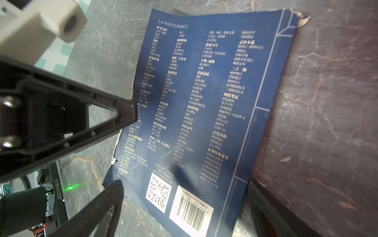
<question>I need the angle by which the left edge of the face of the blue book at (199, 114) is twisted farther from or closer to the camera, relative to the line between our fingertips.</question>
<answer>29 deg farther</answer>
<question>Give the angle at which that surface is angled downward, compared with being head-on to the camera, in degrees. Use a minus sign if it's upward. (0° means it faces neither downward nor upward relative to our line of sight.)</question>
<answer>-7</answer>
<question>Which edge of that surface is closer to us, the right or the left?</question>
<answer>right</answer>
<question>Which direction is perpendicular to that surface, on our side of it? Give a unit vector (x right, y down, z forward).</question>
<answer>(-0.47, -0.09, -0.88)</answer>
